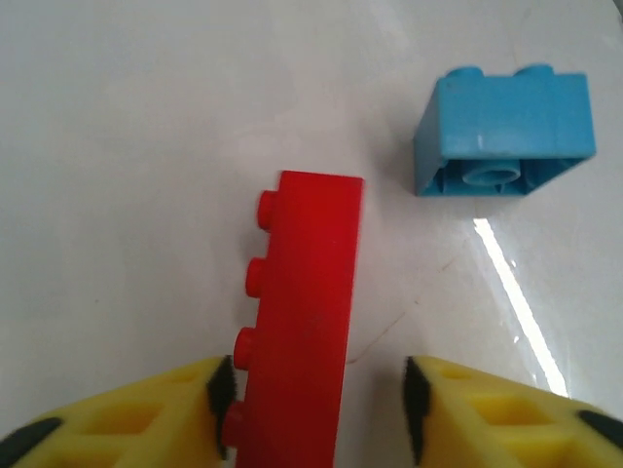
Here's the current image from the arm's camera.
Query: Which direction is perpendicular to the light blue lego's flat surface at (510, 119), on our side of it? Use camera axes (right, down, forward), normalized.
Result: x=-0.08, y=-0.18, z=-0.98
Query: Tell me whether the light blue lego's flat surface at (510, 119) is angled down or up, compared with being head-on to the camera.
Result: Up.
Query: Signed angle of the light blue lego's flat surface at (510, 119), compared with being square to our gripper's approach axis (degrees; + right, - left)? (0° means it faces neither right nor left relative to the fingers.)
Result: -5
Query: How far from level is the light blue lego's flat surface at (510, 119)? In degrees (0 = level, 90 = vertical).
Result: 1°.
